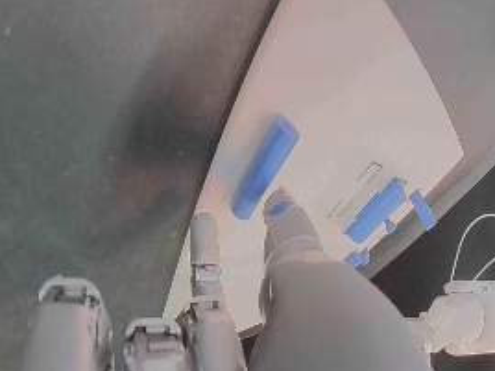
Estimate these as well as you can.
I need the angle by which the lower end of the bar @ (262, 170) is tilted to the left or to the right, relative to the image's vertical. Left by 30 degrees.
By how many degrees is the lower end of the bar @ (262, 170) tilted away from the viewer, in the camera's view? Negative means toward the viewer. 29
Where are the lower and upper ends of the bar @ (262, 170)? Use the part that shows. (236, 216) and (290, 123)
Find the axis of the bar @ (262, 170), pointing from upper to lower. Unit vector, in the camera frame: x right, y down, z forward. (-0.48, 0.70, 0.53)
